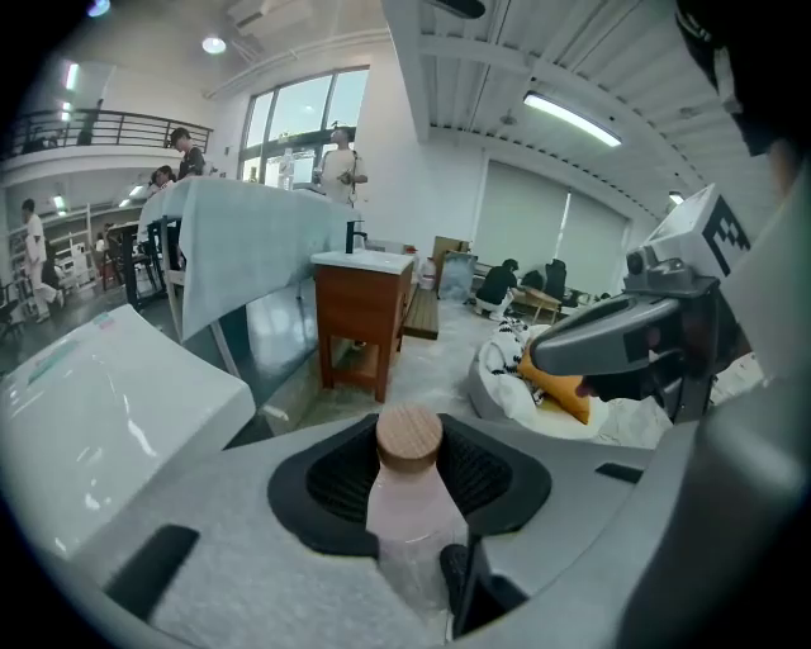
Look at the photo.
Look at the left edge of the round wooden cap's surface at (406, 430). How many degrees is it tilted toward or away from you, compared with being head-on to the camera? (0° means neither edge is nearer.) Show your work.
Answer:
Normal (right, down, forward): x=0.06, y=-0.84, z=-0.53
Result: Toward me by 4 deg.
